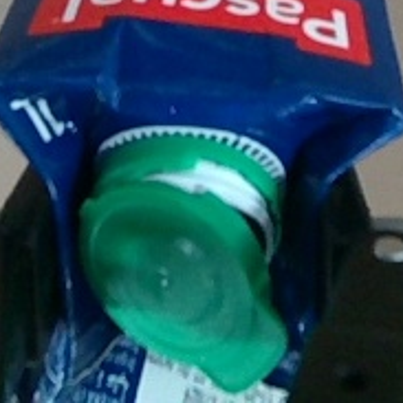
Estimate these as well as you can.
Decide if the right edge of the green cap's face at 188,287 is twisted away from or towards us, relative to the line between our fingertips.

towards us

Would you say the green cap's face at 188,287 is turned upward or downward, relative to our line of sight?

downward

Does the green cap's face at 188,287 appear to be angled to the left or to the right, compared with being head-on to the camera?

to the left

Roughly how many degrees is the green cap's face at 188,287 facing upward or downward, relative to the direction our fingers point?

downward by 8 degrees

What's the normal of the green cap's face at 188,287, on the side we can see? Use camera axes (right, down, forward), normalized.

(-0.30, 0.53, -0.79)

